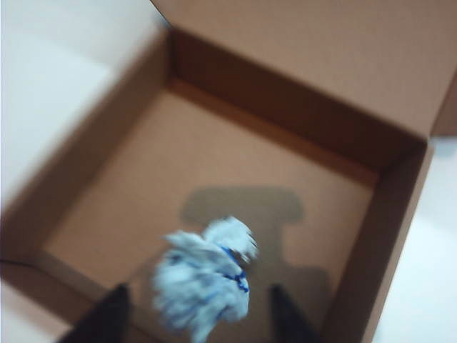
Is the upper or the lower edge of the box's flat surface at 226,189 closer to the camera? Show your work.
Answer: Normal (right, down, forward): (0.02, -0.35, -0.94)
Result: Lower
